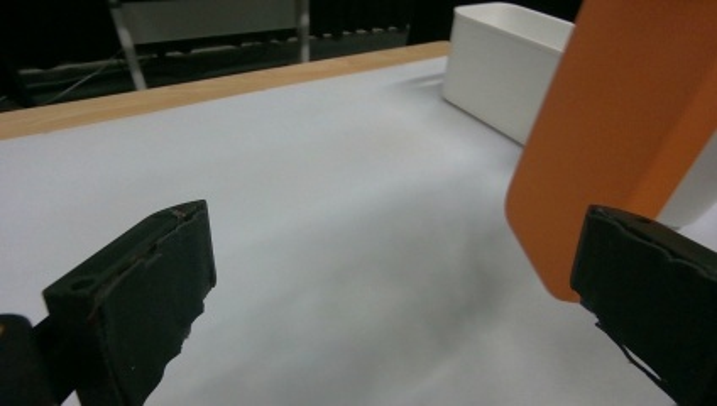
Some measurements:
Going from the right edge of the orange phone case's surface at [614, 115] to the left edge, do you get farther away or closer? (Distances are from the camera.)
Farther away.
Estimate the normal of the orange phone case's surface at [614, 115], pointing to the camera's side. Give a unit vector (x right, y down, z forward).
(-0.95, -0.05, -0.30)
